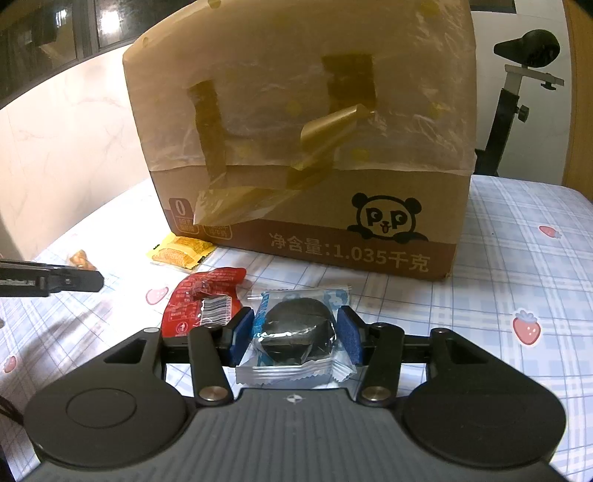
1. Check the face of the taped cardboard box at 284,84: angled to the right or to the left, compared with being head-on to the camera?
to the left
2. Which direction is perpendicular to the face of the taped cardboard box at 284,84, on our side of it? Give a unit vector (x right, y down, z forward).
x=-0.43, y=0.55, z=-0.72
